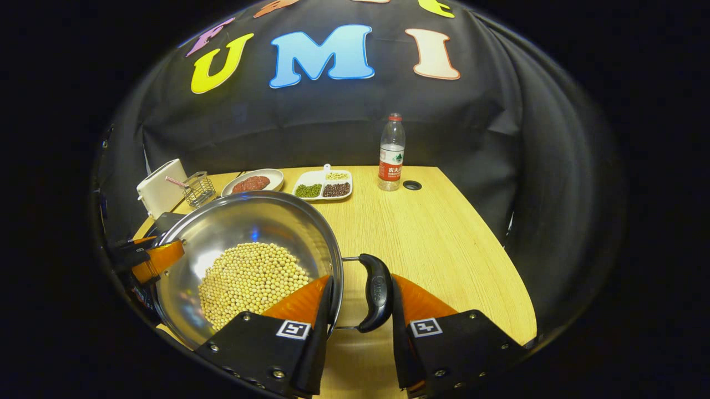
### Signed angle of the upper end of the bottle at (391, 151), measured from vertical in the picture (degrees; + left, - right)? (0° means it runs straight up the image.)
-6

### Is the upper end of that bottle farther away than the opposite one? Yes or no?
no

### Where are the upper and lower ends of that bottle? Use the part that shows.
(395, 113) and (386, 190)

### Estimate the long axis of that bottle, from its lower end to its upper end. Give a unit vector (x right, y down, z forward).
[0.04, -0.90, -0.44]

